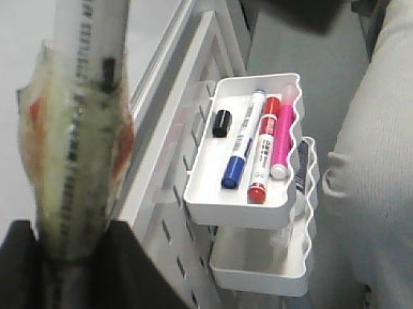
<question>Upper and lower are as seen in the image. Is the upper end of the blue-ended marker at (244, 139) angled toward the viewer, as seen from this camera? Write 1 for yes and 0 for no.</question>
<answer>0</answer>
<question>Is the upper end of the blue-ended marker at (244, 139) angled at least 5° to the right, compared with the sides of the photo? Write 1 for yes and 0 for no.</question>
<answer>1</answer>
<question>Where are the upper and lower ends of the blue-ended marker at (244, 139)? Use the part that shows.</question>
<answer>(261, 89) and (227, 189)</answer>
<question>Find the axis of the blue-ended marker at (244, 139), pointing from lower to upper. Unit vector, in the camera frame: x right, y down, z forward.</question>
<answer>[0.26, -0.66, 0.71]</answer>
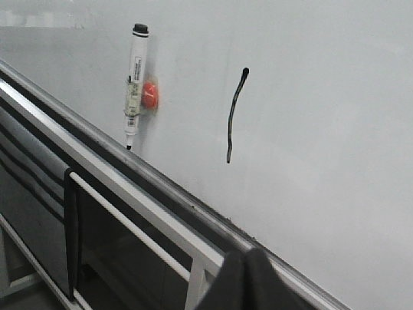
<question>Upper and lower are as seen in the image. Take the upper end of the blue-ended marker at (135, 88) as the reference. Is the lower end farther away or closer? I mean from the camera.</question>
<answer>Farther away</answer>
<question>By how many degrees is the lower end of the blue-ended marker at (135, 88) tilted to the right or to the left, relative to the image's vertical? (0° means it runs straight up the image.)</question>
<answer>To the left by 6°</answer>
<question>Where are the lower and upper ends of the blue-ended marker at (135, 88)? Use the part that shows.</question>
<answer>(128, 149) and (142, 24)</answer>
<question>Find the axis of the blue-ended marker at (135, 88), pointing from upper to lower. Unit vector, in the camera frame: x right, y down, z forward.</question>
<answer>[-0.20, 0.86, 0.48]</answer>
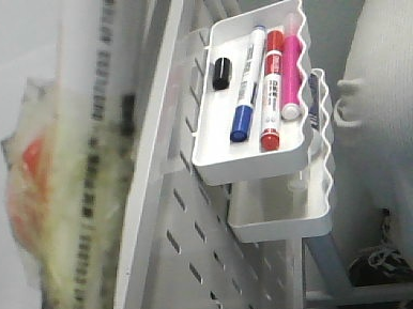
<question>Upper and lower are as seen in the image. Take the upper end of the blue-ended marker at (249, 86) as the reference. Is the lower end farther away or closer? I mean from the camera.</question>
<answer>Closer</answer>
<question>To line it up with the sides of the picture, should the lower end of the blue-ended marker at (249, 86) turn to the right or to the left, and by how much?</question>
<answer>Turn it to the right by 11°</answer>
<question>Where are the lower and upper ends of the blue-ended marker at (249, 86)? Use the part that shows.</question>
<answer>(238, 142) and (260, 26)</answer>
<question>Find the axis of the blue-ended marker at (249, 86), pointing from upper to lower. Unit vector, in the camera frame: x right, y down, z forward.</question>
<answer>[-0.14, 0.74, -0.66]</answer>
